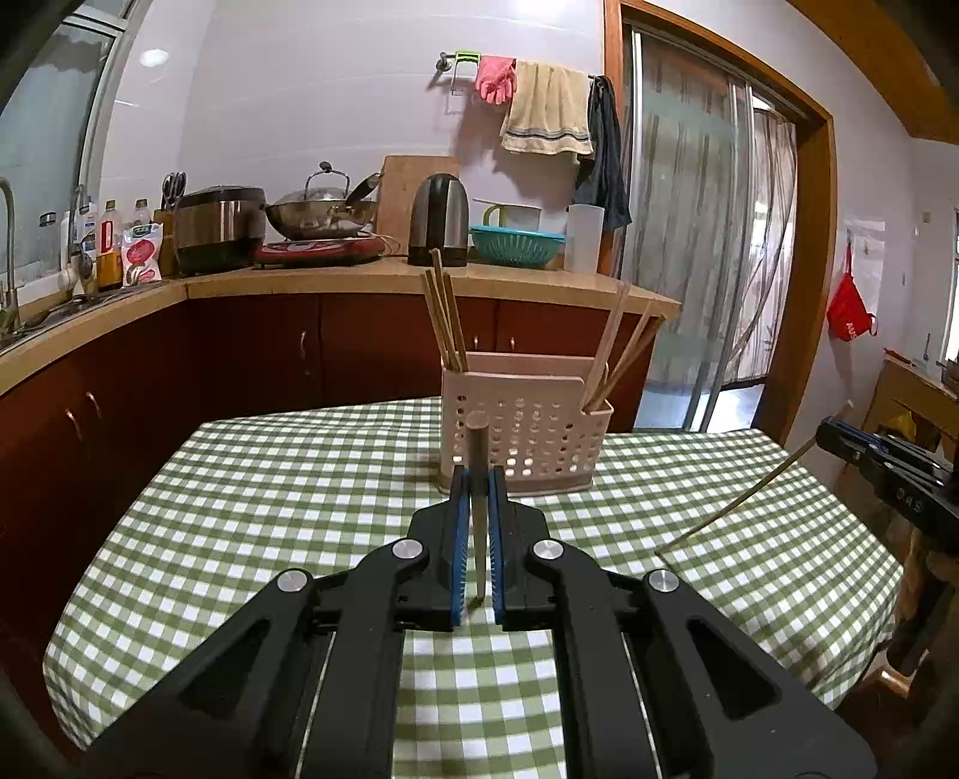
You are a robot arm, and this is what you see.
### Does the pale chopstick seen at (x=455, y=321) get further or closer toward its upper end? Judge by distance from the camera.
closer

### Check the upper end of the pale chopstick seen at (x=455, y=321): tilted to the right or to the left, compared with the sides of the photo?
to the left

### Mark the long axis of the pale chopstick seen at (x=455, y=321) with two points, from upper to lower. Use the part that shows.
(x=445, y=271) and (x=466, y=371)

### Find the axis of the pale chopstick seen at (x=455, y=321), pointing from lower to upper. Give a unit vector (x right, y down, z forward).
x=-0.14, y=-0.75, z=-0.64

